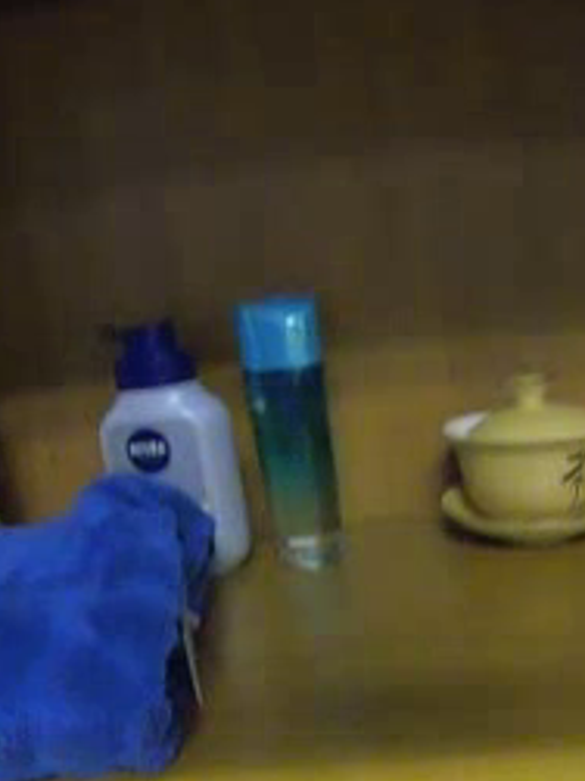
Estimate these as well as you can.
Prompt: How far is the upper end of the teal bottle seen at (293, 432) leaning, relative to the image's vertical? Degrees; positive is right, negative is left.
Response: -8

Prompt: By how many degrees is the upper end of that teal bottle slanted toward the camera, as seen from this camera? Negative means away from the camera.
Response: 17

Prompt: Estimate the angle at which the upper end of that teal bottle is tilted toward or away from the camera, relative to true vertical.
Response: Toward by 6 degrees

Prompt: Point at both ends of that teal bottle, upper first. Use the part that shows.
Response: (274, 296) and (313, 569)

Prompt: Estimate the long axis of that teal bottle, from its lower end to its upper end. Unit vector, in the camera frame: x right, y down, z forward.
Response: [-0.12, -0.96, -0.24]

